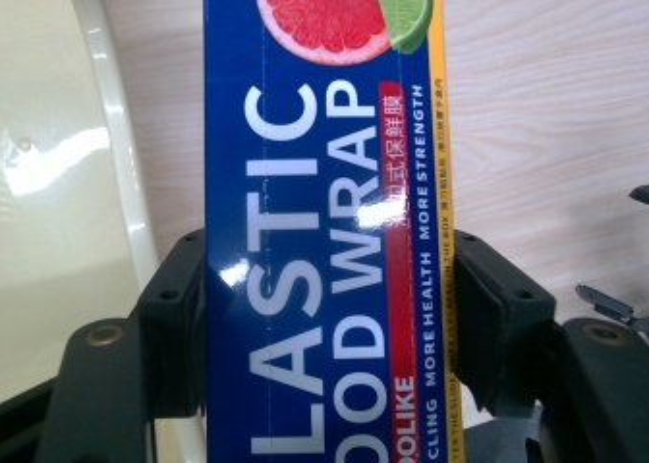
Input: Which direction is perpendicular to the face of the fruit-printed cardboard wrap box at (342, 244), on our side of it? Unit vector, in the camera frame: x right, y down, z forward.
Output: x=0.15, y=-0.08, z=-0.99
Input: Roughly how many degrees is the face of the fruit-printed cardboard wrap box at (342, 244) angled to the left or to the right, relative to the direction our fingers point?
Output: 3° to the right
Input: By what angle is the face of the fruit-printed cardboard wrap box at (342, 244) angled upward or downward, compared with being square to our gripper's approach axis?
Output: 22° upward
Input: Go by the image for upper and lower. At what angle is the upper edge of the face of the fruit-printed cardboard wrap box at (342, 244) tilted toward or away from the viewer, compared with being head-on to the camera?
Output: 3° away from the viewer
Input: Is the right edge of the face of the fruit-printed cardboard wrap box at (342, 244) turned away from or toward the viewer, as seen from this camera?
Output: Away from the viewer
